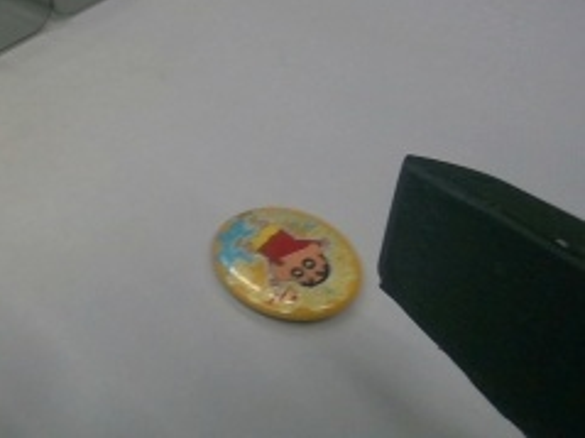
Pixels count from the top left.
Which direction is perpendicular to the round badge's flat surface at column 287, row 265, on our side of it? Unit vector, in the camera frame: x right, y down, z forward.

x=0.18, y=-0.70, z=-0.69

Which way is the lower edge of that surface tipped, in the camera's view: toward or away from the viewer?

Toward

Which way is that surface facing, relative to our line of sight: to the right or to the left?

Right

